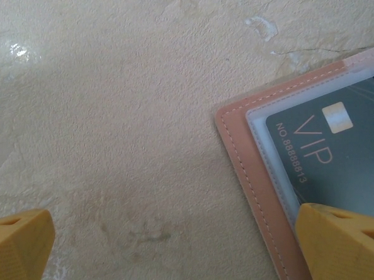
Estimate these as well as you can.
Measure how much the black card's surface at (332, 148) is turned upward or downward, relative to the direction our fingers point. up by 32°
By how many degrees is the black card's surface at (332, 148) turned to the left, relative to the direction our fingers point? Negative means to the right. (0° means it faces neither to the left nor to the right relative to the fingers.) 12
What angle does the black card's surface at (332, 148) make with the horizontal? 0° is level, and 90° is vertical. 4°
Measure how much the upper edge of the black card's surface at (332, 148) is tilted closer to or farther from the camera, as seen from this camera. farther by 2°
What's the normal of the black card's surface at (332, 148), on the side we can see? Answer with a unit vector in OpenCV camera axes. x=-0.11, y=-0.05, z=-0.99
